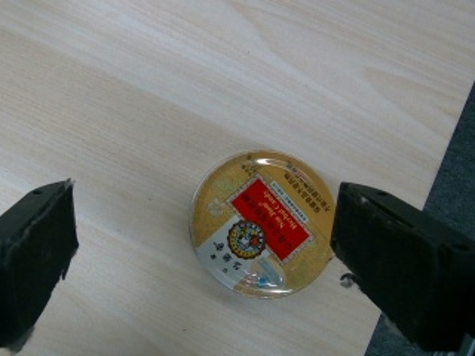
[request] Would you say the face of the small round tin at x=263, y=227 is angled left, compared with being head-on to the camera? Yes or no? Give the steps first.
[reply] Normal (right, down, forward): [0.21, -0.08, -0.98]
Result: no
